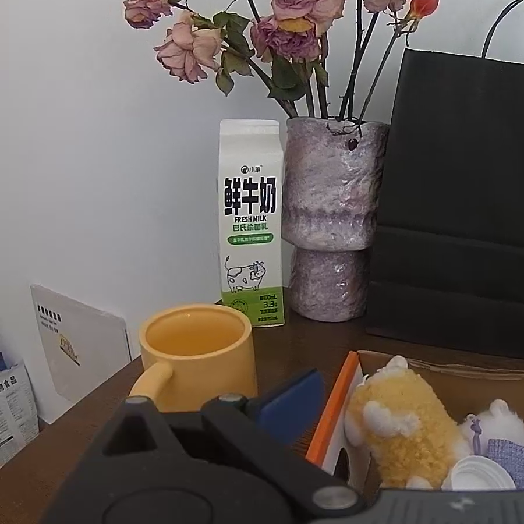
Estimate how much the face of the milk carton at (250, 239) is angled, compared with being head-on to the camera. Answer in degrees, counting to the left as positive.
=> -6
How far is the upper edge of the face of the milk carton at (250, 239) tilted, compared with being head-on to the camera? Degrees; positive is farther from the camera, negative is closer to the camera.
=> -14
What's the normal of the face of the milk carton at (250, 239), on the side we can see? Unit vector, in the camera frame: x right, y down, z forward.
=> [0.13, 0.28, -0.95]
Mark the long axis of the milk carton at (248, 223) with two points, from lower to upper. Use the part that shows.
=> (252, 327) and (253, 119)
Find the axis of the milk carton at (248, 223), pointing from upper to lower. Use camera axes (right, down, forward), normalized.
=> [0.02, 0.96, 0.27]
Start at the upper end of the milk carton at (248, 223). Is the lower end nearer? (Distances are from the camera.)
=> Nope
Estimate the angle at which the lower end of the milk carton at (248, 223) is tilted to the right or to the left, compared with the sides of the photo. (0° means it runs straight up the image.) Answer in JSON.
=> {"direction": "none", "degrees": 0}
